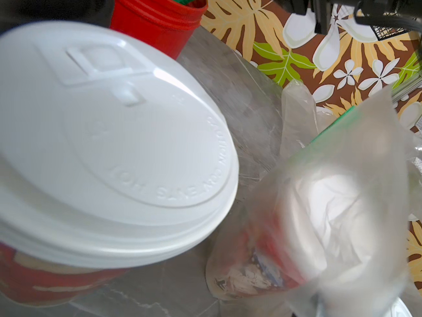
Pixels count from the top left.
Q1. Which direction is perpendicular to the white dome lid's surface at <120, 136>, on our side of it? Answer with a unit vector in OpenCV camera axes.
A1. x=0.52, y=-0.46, z=-0.73

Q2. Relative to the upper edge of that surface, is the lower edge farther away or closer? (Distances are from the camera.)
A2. Closer

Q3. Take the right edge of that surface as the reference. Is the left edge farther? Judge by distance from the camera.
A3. No

